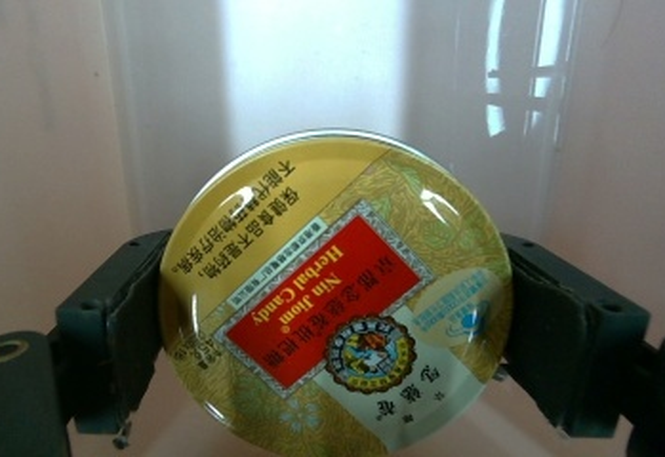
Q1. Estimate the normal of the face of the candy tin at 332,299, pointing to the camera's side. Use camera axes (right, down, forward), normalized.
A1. [0.07, 0.23, -0.97]

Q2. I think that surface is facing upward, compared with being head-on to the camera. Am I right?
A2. No.

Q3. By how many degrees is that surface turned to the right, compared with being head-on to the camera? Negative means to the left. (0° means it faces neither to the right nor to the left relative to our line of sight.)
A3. 4

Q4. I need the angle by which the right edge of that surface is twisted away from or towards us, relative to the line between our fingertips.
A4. Towards by 2°.

